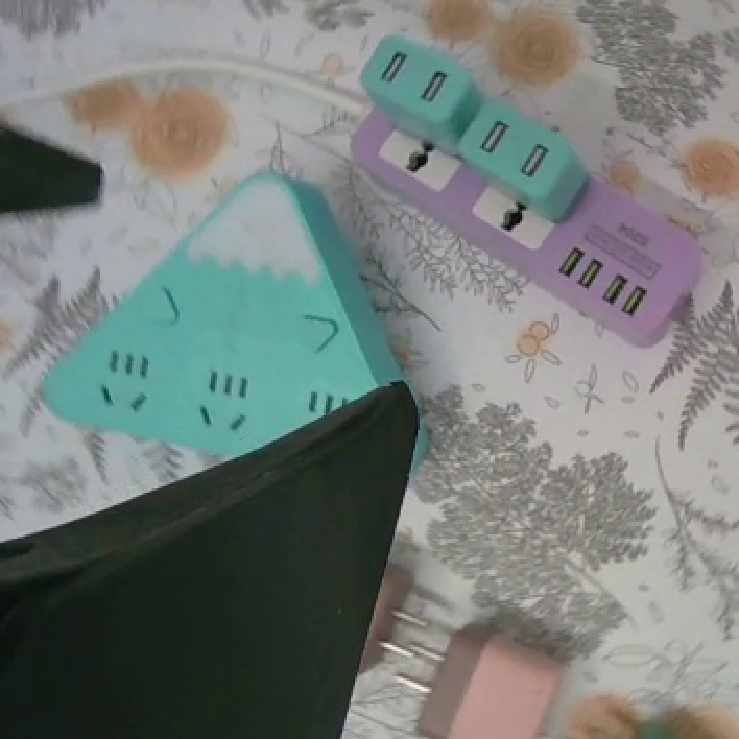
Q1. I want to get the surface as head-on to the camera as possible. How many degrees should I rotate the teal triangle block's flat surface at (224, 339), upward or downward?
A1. Turn it up by 2 deg.

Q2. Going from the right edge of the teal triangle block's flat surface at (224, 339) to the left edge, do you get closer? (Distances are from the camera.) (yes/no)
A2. No.

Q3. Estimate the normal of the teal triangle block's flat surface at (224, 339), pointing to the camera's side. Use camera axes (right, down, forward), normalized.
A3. (-0.37, 0.06, -0.93)

